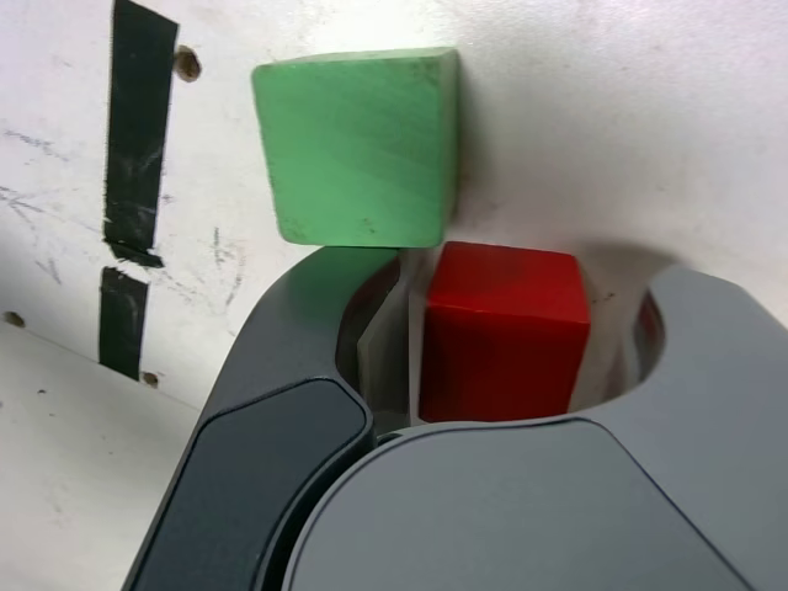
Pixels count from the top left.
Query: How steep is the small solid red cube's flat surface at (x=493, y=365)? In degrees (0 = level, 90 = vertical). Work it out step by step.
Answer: Normal (right, down, forward): x=-0.20, y=0.41, z=-0.89
Up: x=-0.21, y=0.49, z=-0.85
Result: 5 degrees
